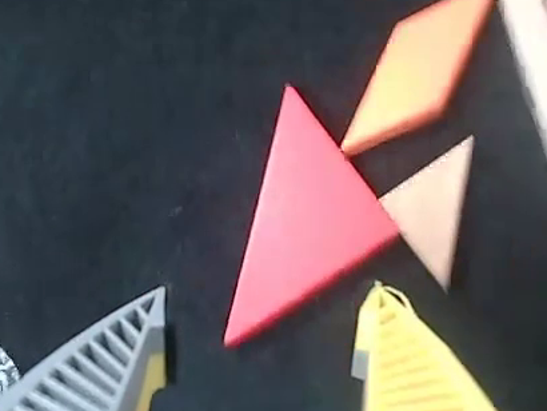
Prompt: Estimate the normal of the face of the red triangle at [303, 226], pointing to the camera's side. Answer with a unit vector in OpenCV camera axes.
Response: x=-0.30, y=-0.26, z=-0.92

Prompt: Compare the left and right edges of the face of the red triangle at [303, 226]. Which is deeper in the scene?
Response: Left

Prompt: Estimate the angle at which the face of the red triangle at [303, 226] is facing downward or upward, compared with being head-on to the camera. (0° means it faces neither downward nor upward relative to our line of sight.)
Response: 14 degrees up

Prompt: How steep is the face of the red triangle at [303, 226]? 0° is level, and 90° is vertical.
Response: 0 degrees

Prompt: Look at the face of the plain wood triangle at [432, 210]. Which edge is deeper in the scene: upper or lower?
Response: Upper

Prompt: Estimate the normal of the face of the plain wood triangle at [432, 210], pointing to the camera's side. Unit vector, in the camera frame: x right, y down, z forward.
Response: x=-0.31, y=-0.24, z=-0.92

